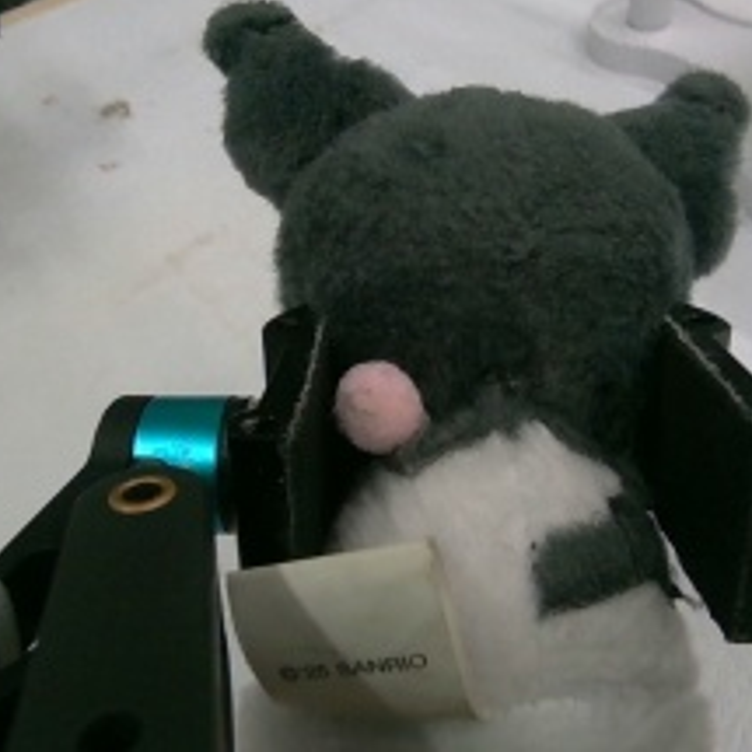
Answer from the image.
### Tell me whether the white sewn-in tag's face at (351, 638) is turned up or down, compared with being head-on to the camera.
Down

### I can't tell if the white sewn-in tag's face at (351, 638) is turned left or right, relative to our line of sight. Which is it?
Left

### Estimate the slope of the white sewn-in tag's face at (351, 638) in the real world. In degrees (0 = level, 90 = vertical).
56 degrees

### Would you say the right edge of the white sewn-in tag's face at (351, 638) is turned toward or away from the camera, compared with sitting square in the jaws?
Toward

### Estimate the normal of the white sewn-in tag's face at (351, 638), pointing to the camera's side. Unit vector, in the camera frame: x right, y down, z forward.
(-0.25, 0.30, -0.92)

